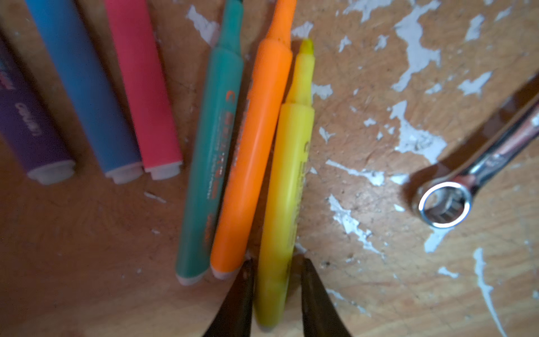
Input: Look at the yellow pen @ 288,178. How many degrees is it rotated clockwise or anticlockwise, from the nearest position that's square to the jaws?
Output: clockwise by 10°
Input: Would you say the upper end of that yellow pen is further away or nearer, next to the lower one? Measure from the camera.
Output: nearer
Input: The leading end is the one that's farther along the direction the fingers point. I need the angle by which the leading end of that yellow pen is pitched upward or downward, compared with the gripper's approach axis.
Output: upward by 67°
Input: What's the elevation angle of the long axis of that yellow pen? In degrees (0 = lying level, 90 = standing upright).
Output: 3°
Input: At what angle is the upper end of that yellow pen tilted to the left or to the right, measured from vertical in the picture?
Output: to the right by 9°
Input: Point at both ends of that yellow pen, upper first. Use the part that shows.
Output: 309,39 and 265,330
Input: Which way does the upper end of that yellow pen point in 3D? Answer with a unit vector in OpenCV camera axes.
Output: x=0.15, y=-0.98, z=-0.09
